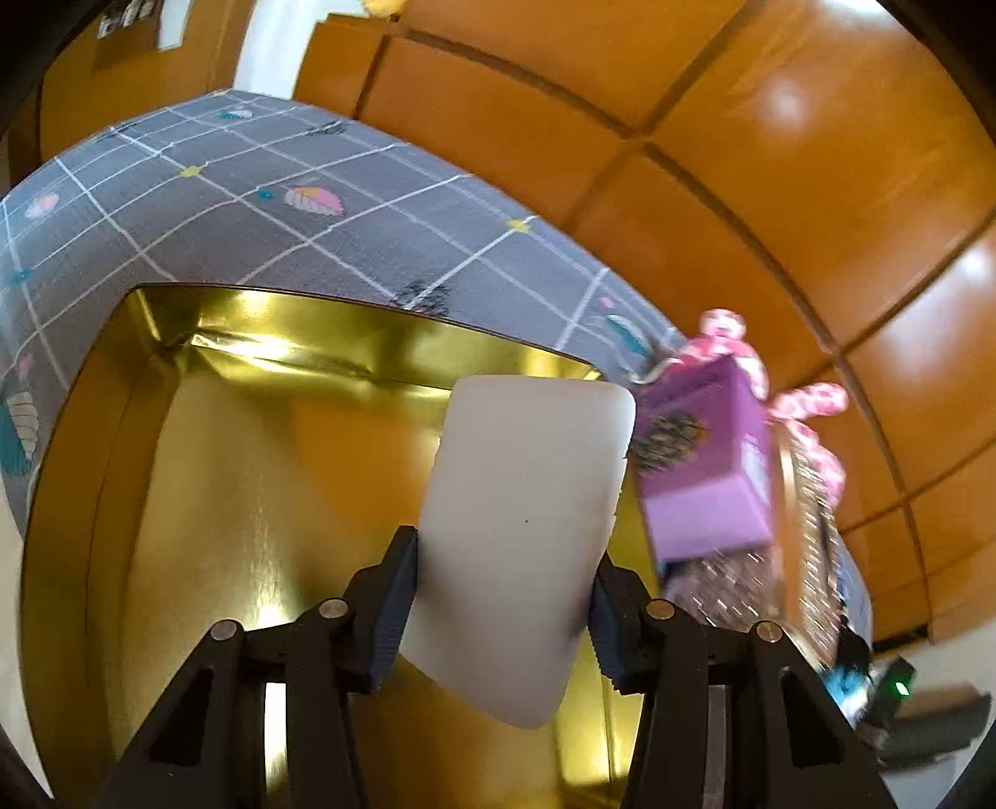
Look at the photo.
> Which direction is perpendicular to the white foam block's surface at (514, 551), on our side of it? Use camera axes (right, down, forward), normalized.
[-0.51, -0.36, -0.78]
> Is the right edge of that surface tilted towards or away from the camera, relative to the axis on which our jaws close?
Towards the camera
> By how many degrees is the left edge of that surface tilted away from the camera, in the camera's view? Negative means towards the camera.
28
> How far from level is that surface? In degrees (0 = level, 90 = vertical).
55 degrees
